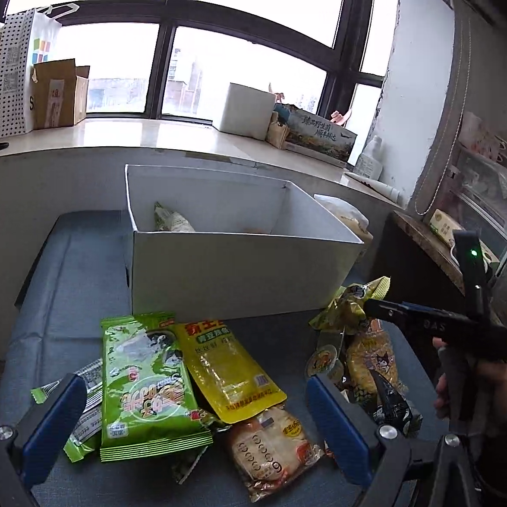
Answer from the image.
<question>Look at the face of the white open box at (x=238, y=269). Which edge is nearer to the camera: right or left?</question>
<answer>Left.</answer>
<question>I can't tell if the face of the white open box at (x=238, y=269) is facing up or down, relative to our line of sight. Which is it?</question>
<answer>Down.</answer>
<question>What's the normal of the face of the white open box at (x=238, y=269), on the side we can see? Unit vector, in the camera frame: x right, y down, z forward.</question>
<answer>(0.41, 0.58, -0.70)</answer>
